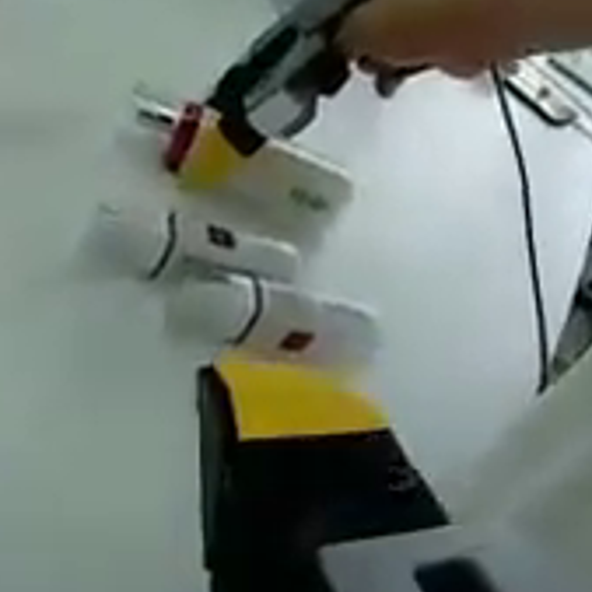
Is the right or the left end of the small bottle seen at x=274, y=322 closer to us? left
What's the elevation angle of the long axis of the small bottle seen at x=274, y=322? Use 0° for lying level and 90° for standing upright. 4°
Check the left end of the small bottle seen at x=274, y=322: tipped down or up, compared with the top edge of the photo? up
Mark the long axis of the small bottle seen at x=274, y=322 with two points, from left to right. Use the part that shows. x=168, y=300 and x=380, y=341
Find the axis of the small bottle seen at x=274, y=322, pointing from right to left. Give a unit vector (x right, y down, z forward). [-0.89, -0.20, -0.40]
